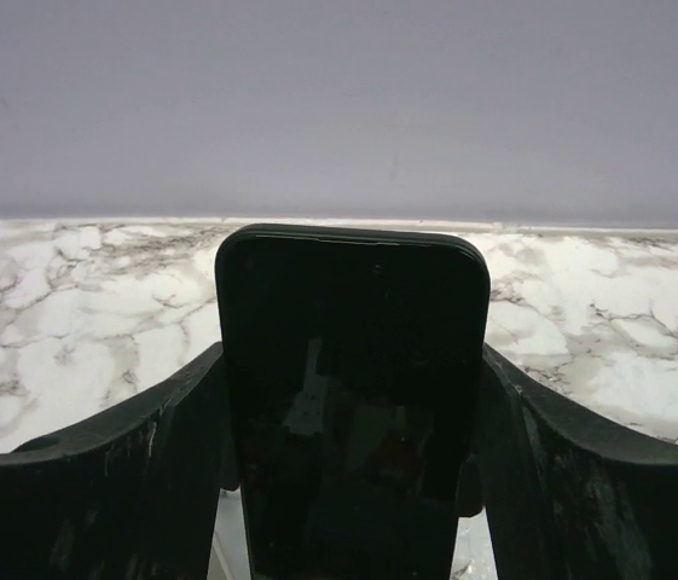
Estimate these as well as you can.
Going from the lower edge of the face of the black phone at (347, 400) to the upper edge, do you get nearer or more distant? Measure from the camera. Nearer.
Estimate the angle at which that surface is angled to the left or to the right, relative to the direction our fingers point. Left by 6 degrees.
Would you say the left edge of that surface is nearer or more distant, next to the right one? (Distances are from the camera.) More distant.
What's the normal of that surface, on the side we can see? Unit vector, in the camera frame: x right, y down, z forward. (-0.15, 0.33, -0.93)
